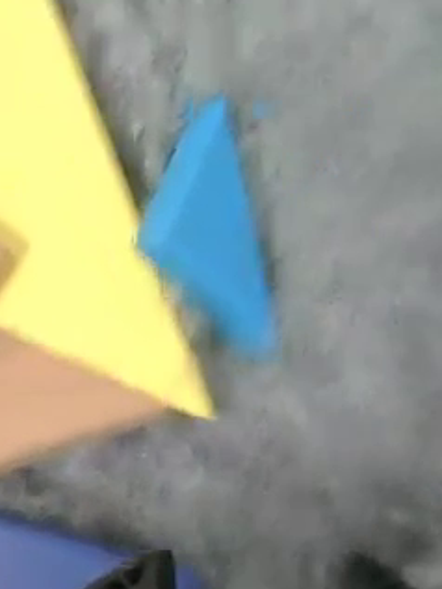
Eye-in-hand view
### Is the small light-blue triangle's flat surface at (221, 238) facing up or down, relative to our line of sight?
up

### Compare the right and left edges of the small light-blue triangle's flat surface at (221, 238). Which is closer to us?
the left edge

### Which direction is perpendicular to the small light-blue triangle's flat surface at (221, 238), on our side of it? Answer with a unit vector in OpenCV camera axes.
x=0.70, y=-0.20, z=-0.68

